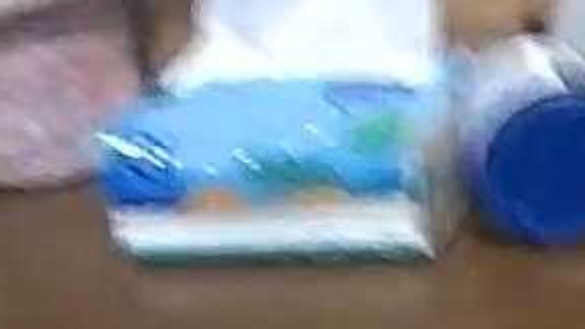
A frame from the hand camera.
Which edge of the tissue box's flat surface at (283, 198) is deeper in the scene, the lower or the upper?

lower

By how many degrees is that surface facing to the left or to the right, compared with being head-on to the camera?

left by 20°

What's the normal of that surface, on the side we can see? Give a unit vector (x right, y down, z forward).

x=-0.31, y=0.33, z=-0.89

